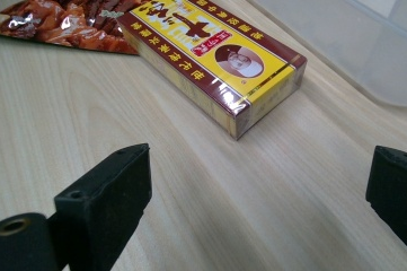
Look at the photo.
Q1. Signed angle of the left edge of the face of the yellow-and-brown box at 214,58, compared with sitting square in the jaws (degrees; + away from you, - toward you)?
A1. 4

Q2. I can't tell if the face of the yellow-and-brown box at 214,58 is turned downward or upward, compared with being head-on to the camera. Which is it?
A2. upward

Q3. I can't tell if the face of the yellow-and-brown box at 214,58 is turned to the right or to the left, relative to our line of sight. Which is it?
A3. to the left

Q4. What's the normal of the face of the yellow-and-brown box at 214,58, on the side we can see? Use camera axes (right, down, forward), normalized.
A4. [-0.17, -0.49, -0.86]

